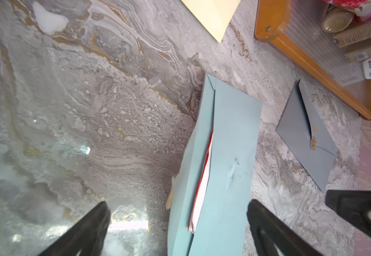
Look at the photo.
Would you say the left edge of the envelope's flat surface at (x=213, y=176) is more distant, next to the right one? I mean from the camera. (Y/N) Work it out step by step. Normal (right, down, forward): (0.52, 0.02, -0.85)
Result: N
